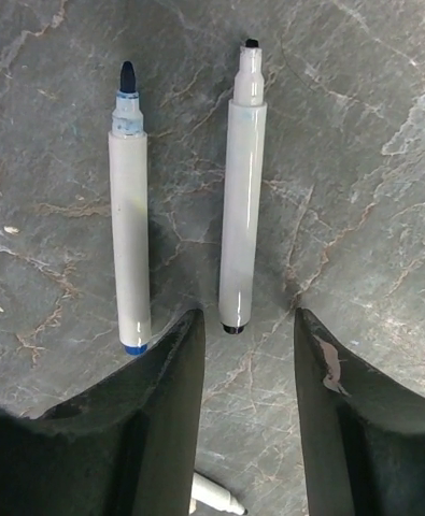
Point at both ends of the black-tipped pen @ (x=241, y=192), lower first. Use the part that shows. (x=233, y=333) and (x=250, y=38)
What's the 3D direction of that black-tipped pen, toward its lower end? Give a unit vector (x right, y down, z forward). (-0.02, 0.82, 0.57)
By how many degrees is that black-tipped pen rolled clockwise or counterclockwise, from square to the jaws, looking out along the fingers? Clockwise by 4°.
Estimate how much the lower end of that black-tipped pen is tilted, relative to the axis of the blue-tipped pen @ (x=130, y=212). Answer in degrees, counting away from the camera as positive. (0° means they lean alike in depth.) 0
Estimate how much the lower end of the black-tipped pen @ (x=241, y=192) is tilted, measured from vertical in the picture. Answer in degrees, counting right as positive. -3
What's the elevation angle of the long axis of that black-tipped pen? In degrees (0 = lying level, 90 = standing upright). 0°.
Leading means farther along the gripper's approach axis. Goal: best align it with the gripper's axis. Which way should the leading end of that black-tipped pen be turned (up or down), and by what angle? Turn it down by 74°.
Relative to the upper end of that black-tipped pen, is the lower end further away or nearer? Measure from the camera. Further away.
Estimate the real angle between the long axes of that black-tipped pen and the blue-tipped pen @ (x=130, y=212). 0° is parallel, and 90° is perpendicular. 3°.
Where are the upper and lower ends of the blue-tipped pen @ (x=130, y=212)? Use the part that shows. (x=125, y=61) and (x=135, y=355)
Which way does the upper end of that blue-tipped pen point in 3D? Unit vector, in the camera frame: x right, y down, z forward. (0.07, -0.82, -0.57)
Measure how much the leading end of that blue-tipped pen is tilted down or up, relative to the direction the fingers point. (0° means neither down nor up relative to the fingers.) Up by 74°.
